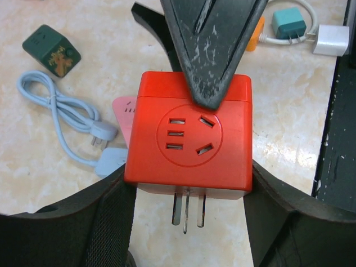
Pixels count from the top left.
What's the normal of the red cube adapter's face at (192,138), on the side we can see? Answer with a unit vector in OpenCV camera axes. x=-0.10, y=-0.32, z=-0.94
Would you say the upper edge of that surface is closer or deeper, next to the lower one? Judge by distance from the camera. deeper
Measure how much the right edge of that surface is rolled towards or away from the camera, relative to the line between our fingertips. 3° towards the camera
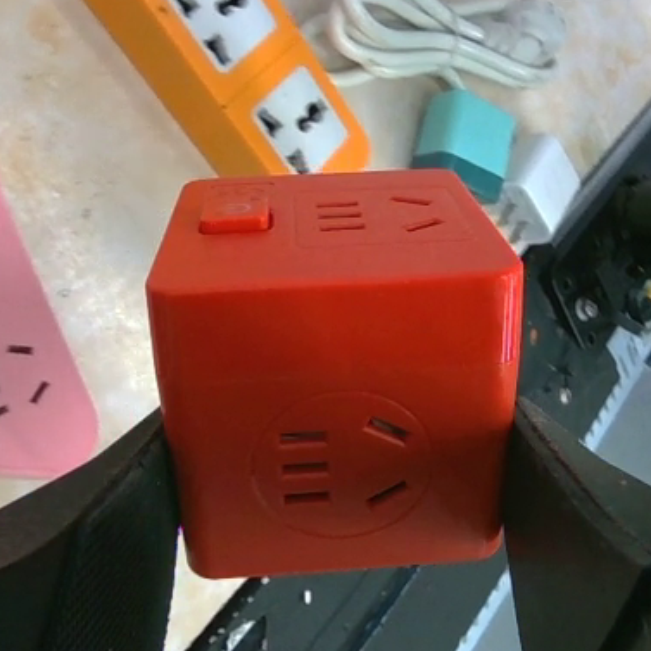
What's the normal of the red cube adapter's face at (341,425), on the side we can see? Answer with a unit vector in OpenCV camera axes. x=0.04, y=0.44, z=-0.90
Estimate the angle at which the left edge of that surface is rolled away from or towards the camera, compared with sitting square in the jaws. 4° towards the camera
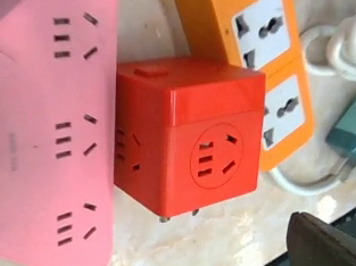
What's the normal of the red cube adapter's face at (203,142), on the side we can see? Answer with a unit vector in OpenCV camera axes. x=0.58, y=0.27, z=-0.77
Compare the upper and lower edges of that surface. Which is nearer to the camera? the upper edge
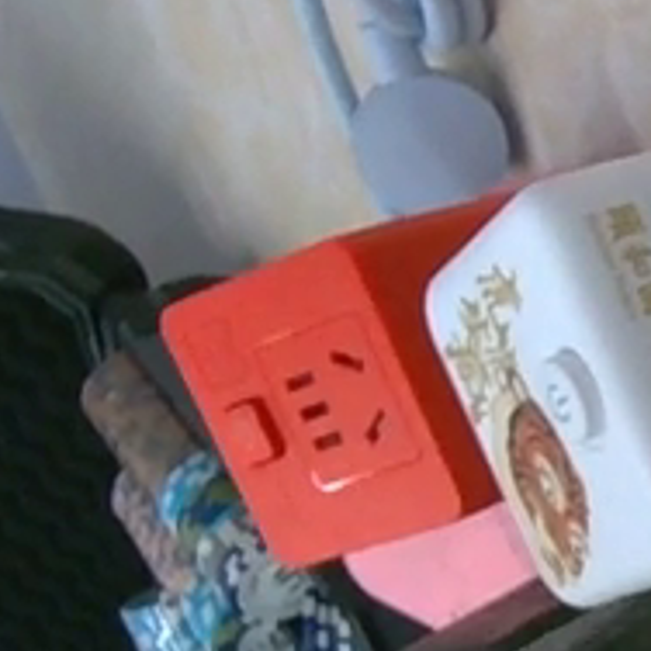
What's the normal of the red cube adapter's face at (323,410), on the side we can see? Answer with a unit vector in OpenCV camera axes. x=-0.72, y=0.24, z=-0.65
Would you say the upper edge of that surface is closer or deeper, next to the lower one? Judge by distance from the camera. closer
